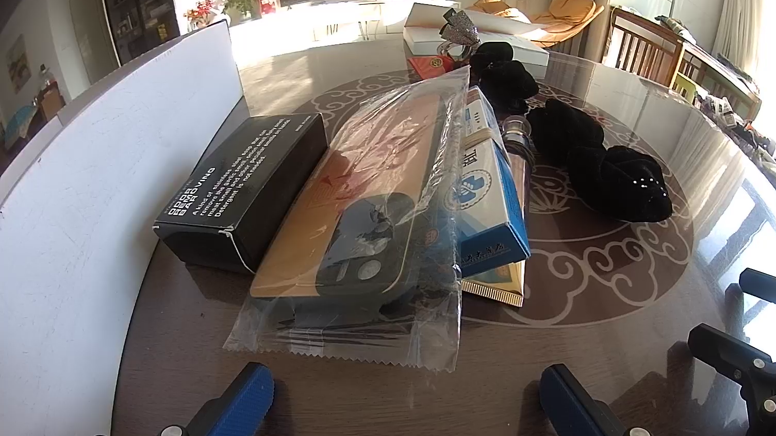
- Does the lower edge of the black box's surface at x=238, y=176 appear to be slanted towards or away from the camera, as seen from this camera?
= Towards.
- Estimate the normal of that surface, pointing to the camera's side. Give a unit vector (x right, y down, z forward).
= [-0.03, -0.71, -0.70]
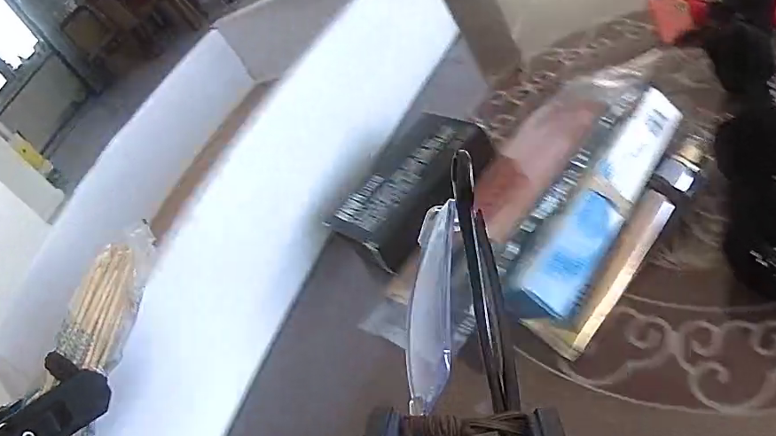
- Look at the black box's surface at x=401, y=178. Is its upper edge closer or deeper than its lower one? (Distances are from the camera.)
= Deeper.
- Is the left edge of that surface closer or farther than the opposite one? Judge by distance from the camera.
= Farther.
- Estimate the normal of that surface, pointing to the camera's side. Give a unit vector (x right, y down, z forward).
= [-0.50, -0.62, -0.61]
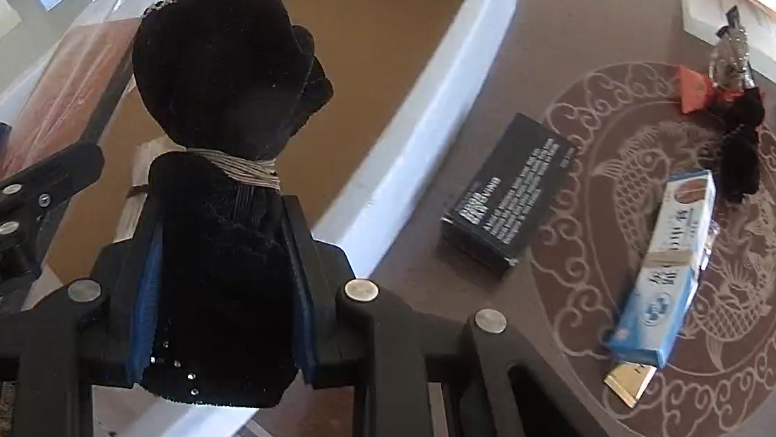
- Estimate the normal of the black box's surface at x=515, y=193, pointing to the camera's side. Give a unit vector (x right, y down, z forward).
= [-0.01, -0.45, -0.89]
